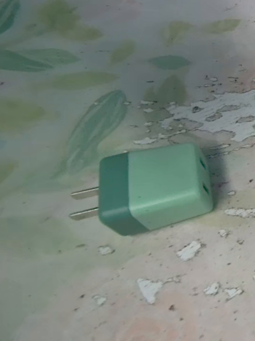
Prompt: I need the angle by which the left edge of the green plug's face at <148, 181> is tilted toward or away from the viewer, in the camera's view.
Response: 26 deg away from the viewer.

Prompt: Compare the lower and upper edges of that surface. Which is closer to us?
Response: The lower edge.

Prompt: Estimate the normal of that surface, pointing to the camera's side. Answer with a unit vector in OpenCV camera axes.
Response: [-0.41, -0.49, -0.77]

